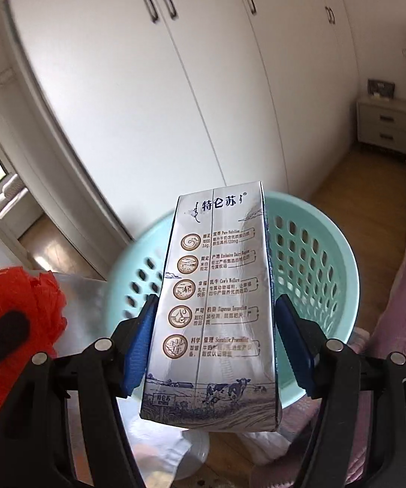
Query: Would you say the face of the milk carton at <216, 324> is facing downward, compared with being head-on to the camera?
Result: no
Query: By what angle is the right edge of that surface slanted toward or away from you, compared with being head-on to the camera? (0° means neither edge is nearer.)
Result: 15 degrees toward me
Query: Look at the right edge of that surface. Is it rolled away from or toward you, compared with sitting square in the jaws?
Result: toward me
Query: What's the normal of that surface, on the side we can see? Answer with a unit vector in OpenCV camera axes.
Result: (-0.29, -0.62, -0.73)
